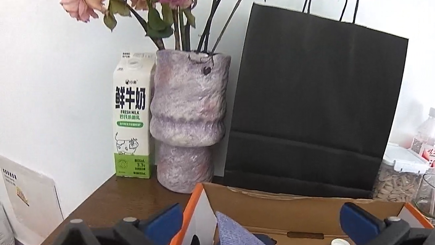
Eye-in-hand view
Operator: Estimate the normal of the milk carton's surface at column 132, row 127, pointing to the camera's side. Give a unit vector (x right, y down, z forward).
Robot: [0.05, 0.26, -0.96]
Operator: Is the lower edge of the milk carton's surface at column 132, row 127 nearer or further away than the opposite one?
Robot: Further away
